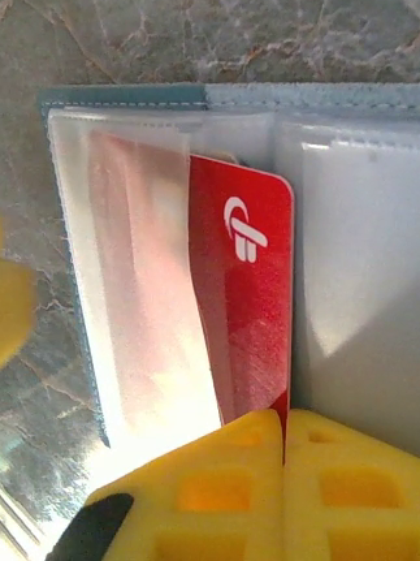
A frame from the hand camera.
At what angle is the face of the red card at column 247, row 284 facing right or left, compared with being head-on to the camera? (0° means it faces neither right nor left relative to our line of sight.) Left by 46°.
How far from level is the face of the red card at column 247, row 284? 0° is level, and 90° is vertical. 2°.
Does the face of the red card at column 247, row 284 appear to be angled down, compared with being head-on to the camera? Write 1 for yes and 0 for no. 1
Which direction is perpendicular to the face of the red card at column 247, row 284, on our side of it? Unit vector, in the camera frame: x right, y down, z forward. [-0.72, 0.34, -0.61]
